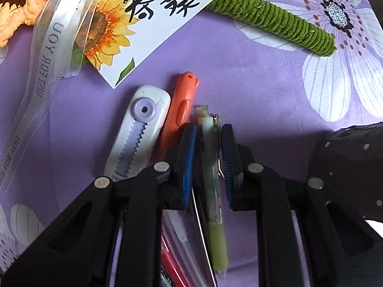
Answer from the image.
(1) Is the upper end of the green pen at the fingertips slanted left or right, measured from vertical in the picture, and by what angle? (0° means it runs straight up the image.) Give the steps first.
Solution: Ends: upper (206, 106); lower (219, 274)
Result: 4° left
